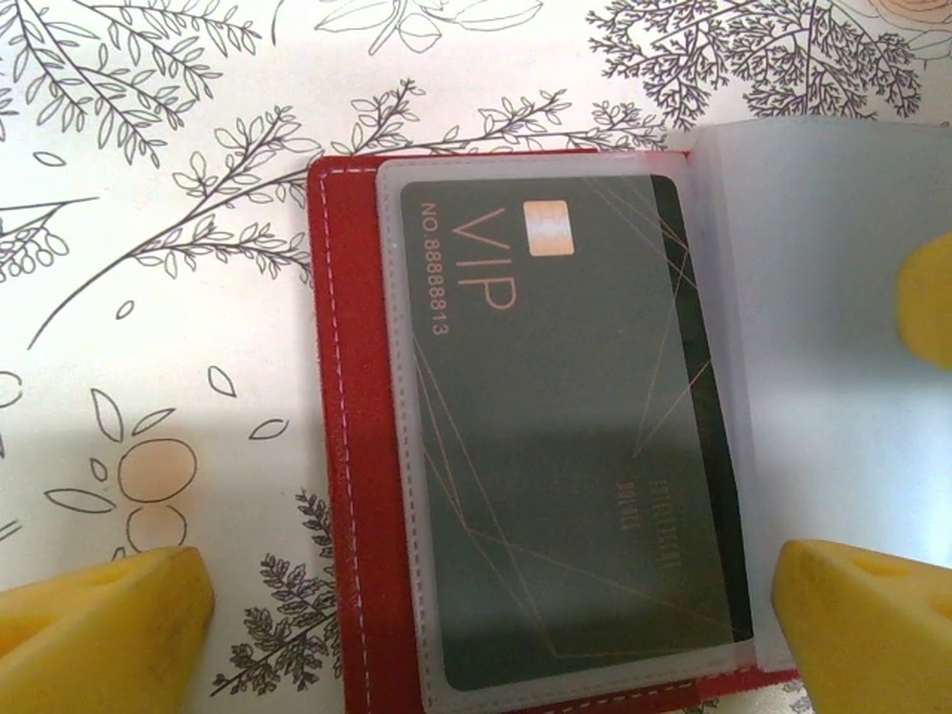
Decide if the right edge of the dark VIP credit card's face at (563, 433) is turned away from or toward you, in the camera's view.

away from me

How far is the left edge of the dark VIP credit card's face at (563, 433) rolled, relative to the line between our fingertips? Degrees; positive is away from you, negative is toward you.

-9

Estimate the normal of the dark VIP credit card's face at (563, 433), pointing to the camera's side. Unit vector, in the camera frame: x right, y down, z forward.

x=0.13, y=-0.23, z=-0.96

